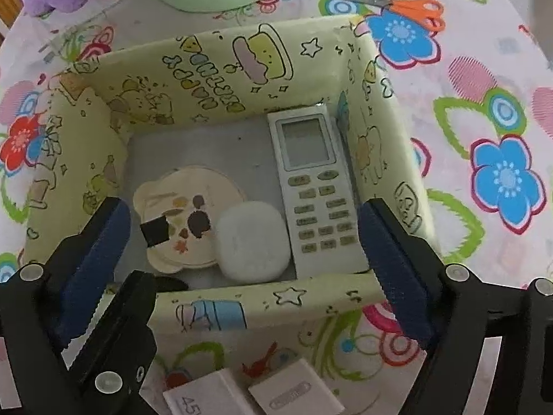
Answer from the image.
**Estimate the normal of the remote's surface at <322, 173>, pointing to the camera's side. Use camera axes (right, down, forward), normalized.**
x=-0.02, y=-0.30, z=-0.95

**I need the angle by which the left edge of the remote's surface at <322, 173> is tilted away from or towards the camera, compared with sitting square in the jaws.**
7 deg away.

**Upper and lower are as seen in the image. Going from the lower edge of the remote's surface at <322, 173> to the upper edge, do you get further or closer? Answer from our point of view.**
Further.

